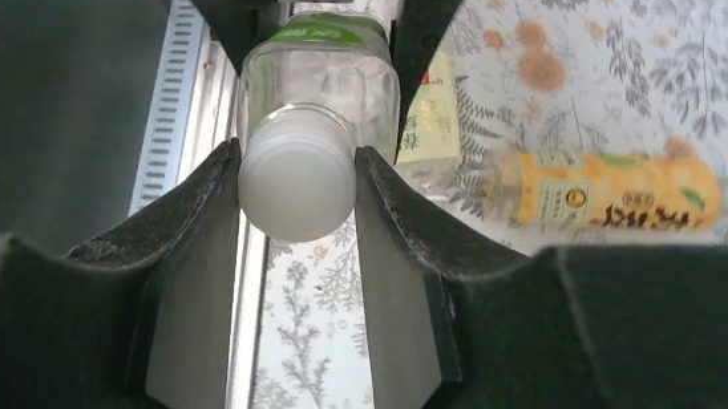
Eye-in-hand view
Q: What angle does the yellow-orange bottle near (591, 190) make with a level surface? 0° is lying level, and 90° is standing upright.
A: 0 degrees
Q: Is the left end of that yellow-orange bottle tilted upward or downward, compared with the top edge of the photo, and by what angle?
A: Up by 4 degrees
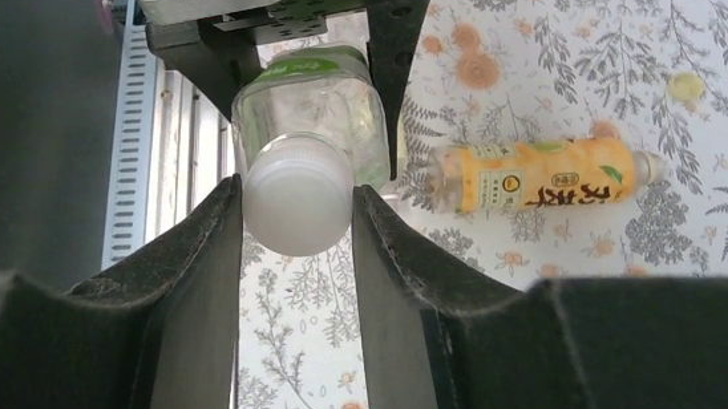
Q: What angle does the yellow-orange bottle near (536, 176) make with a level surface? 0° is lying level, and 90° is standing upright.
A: 1 degree
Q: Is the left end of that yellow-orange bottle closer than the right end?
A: Yep
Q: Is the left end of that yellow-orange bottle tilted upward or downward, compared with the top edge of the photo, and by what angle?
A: Down by 3 degrees
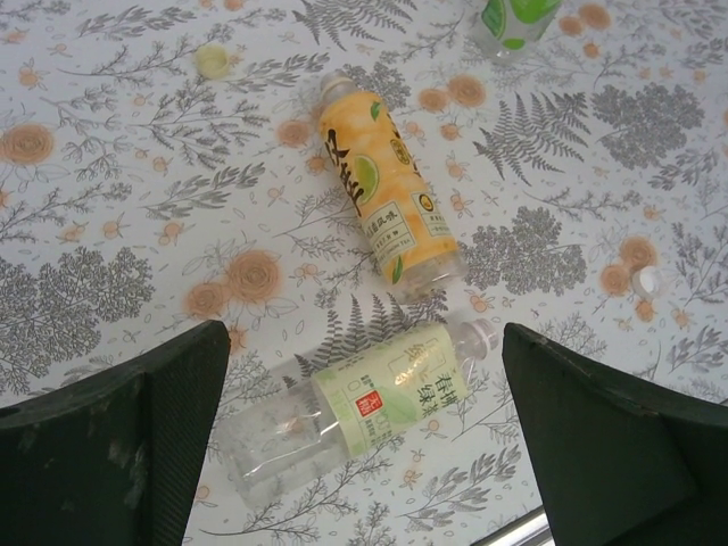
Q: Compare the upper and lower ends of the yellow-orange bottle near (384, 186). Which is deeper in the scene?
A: Upper
